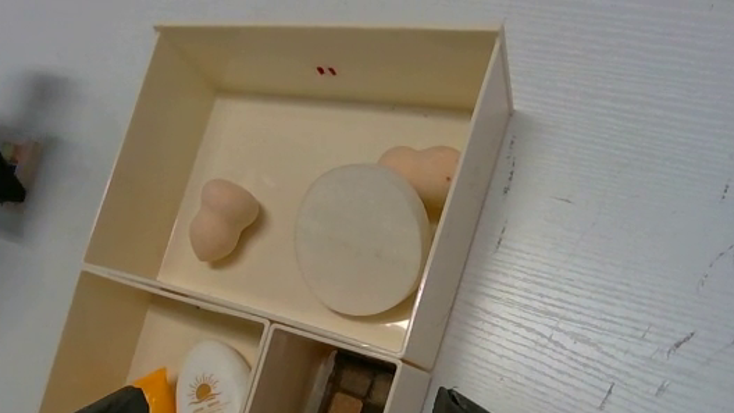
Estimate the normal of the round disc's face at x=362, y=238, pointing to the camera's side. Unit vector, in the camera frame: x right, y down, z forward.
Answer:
x=-0.50, y=0.00, z=-0.86
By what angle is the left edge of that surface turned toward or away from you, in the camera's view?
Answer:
31° away.
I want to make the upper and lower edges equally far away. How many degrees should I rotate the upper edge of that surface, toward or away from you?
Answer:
Turn it 3° away from me.
